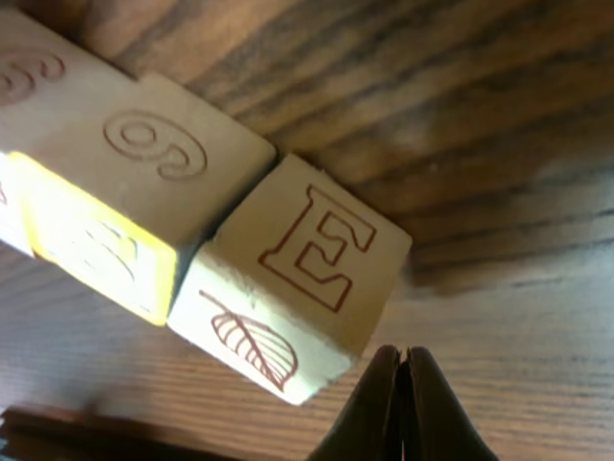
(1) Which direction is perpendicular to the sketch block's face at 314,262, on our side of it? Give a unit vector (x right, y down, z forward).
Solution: (0.33, -0.48, -0.81)
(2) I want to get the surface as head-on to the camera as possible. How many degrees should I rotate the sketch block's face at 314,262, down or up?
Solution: Turn it down by 27 deg.
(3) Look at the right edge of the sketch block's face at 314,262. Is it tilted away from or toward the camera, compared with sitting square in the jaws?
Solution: Away.
